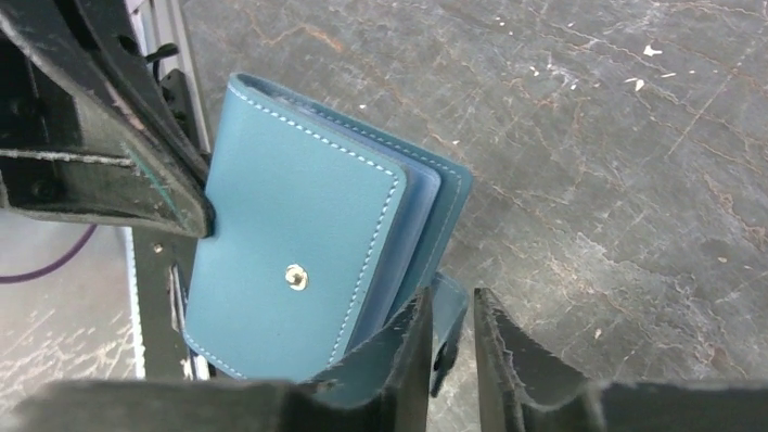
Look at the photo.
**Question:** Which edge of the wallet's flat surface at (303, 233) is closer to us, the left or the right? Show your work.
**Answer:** Normal (right, down, forward): (-0.48, 0.19, -0.86)
Result: Right.

